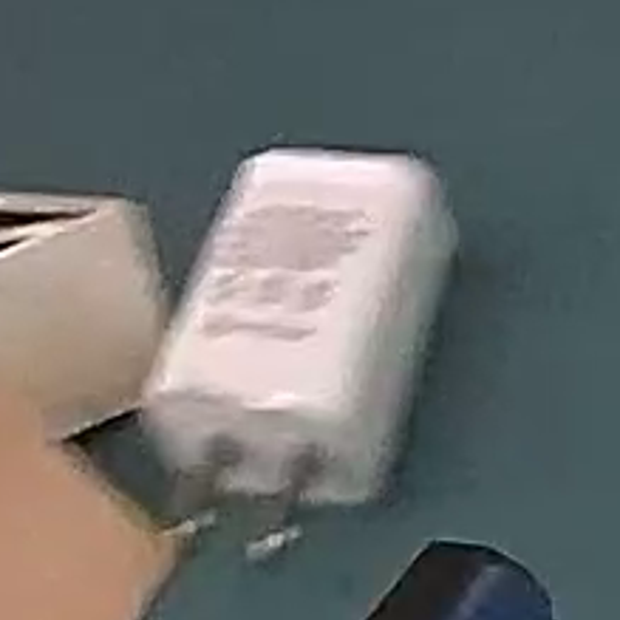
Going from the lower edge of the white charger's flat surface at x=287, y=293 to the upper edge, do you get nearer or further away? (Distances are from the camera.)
Further away.

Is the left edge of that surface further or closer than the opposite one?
Further.

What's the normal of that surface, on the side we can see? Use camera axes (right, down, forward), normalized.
x=-0.30, y=-0.62, z=-0.72

